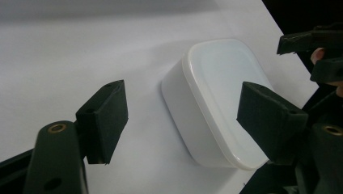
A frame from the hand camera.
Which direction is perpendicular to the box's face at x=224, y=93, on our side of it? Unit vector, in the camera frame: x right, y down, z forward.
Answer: x=0.50, y=-0.34, z=-0.79
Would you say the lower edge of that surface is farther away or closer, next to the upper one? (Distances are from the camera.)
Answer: Closer.
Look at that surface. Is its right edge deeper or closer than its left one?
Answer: Deeper.
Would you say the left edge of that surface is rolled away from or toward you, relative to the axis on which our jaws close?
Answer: Toward.
